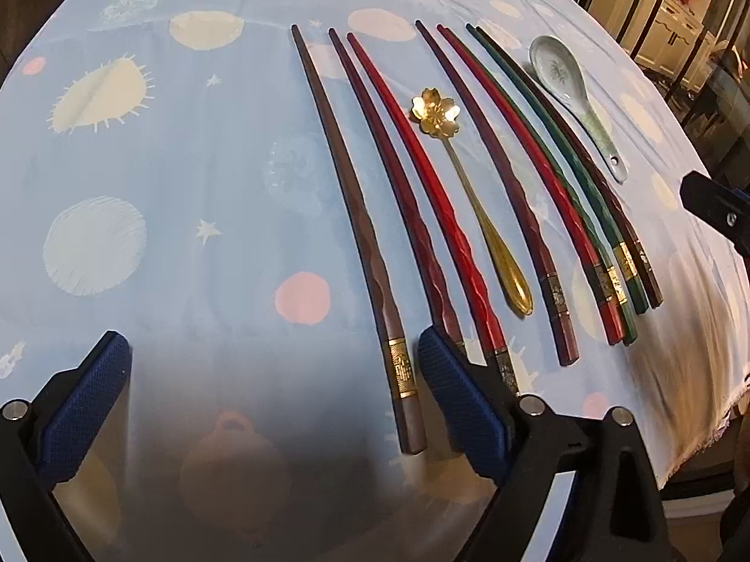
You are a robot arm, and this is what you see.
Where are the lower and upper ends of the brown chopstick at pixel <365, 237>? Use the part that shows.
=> <415, 453> and <292, 25>
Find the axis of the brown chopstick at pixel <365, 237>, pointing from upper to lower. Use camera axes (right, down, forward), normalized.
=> (0.25, 0.91, -0.32)
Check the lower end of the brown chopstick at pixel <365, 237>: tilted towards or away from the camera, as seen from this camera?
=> Towards the camera.
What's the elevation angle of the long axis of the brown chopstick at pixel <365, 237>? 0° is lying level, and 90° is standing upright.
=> 0°.
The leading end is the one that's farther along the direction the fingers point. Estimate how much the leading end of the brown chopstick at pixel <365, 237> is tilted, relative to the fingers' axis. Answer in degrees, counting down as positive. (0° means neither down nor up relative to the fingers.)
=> -44
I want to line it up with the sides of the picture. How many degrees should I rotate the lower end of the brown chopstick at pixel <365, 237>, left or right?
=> Turn it left by 16°.
